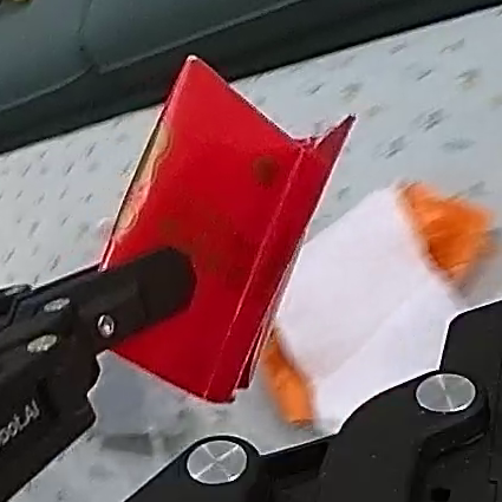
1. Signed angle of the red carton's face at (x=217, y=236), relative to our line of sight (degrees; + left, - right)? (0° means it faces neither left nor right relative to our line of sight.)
-5
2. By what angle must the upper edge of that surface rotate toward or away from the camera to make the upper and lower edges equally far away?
Turn it away from the camera by 1 degree
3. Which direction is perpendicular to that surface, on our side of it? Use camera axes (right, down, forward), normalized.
[0.12, 0.03, -0.99]
